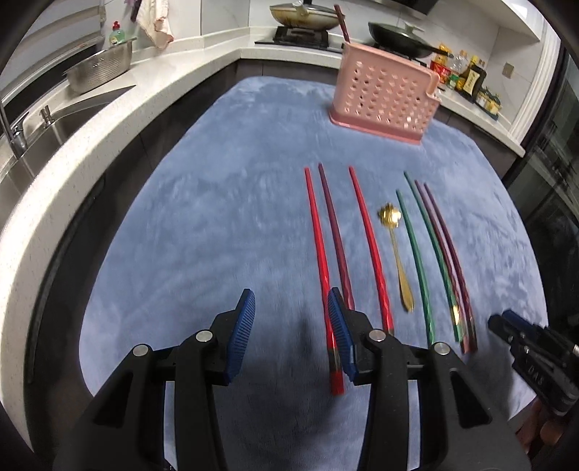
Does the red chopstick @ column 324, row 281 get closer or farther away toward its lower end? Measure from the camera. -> closer
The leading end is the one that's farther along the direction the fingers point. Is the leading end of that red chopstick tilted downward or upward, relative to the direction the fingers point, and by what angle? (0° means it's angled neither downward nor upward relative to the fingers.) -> up by 43°
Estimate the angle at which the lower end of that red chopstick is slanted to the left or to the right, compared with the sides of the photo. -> right by 7°
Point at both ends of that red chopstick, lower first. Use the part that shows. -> column 336, row 395 and column 307, row 167
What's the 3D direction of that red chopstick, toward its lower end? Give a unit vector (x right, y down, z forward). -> x=0.06, y=0.85, z=-0.53
